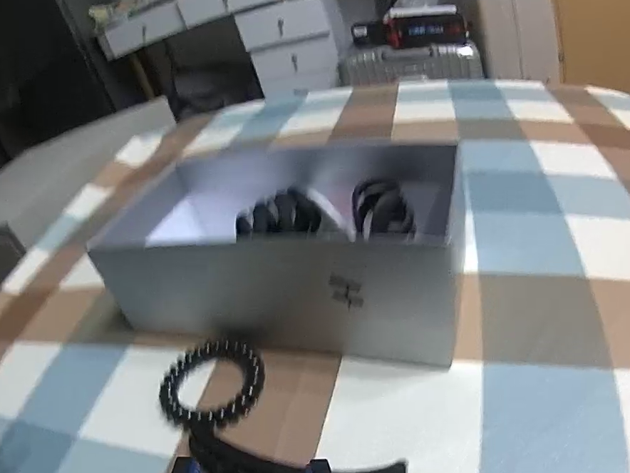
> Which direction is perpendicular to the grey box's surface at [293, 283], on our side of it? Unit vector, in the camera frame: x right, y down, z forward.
[-0.31, 0.55, -0.77]
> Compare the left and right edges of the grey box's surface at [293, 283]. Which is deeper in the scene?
Left
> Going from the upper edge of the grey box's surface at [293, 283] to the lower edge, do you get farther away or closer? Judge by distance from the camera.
Farther away
